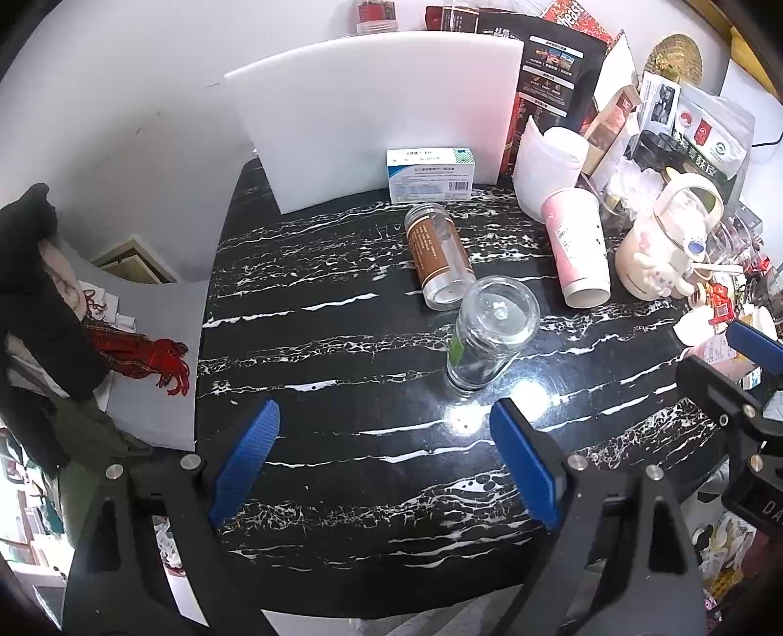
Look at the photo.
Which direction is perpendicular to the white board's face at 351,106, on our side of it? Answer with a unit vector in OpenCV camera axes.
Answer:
(0.09, 0.91, -0.41)
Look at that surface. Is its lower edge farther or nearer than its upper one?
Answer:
farther
